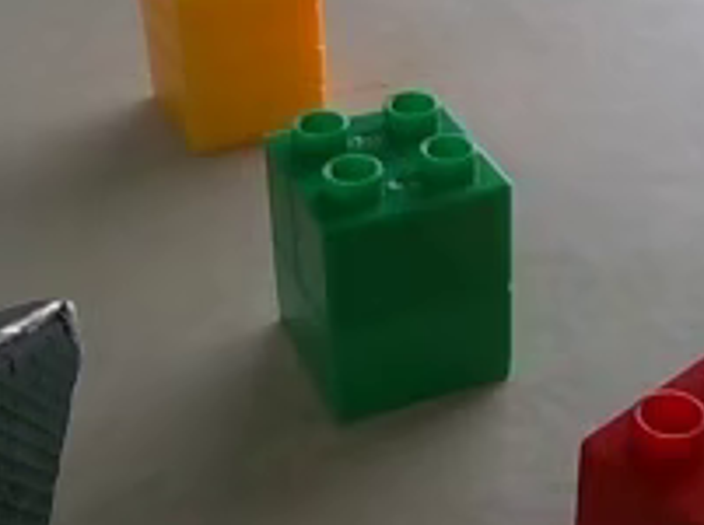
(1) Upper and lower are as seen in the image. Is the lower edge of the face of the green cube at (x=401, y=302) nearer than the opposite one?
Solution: nope
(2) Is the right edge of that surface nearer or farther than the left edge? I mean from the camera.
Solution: farther
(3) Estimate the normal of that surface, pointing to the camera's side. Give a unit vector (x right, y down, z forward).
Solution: [0.22, 0.47, -0.86]
